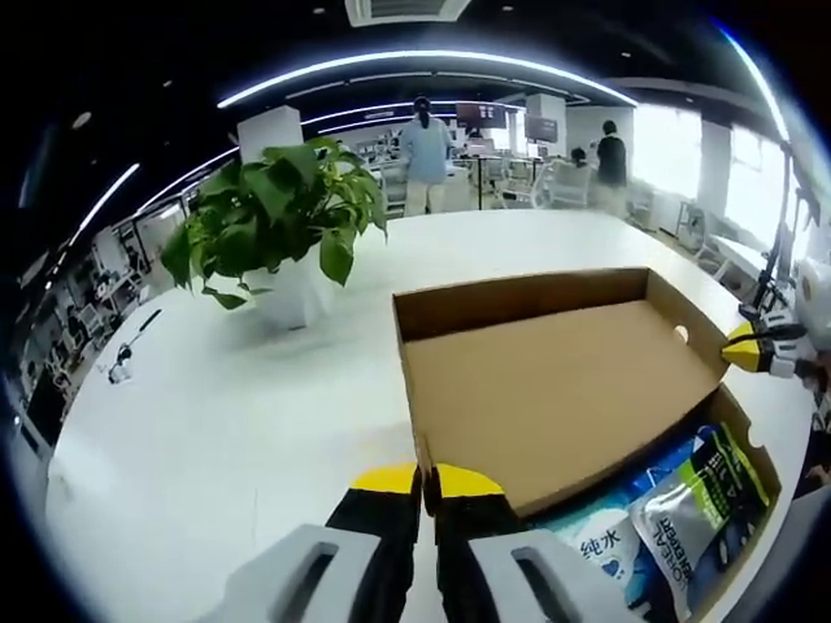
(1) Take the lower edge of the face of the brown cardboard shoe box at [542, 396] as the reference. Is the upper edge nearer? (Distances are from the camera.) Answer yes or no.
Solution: no
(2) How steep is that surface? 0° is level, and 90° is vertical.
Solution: 5°
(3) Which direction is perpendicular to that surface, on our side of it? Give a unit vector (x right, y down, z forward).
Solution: [-0.09, -0.77, -0.64]
